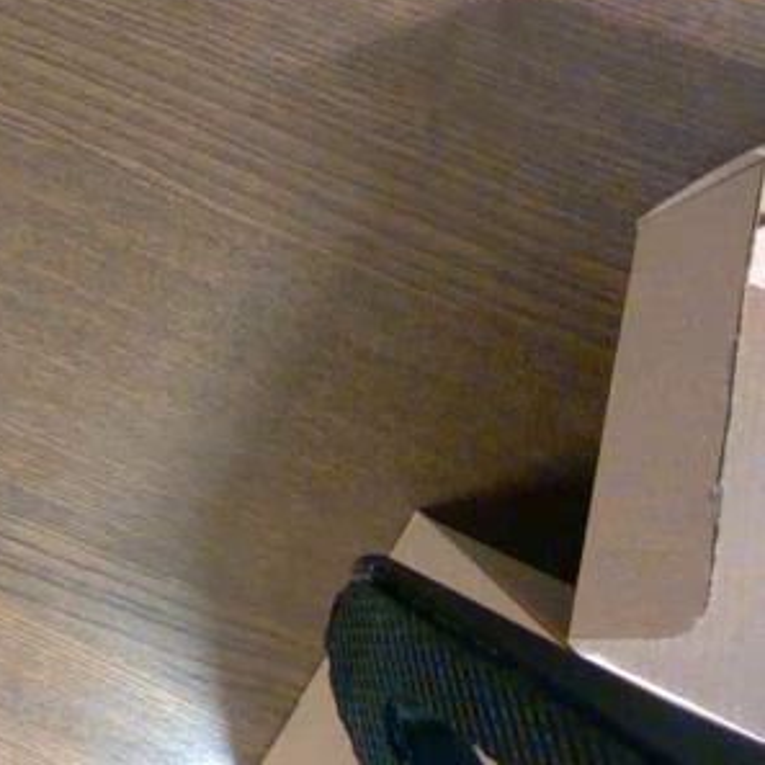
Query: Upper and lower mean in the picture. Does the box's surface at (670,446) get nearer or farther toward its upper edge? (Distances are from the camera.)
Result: Farther.
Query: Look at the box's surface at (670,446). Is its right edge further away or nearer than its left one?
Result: Nearer.
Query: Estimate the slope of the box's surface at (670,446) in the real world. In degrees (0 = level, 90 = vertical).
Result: 89 degrees.
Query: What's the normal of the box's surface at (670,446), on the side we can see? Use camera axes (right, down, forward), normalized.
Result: (-0.85, -0.36, -0.38)
